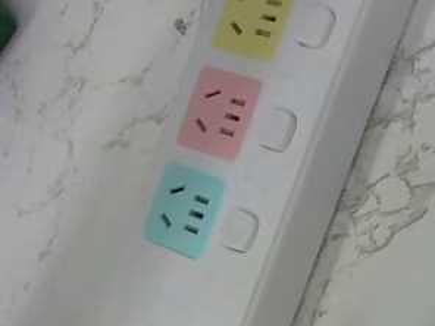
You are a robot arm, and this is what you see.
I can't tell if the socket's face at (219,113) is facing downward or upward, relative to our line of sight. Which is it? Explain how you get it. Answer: Normal (right, down, forward): [-0.65, -0.33, -0.68]
Result: Up.
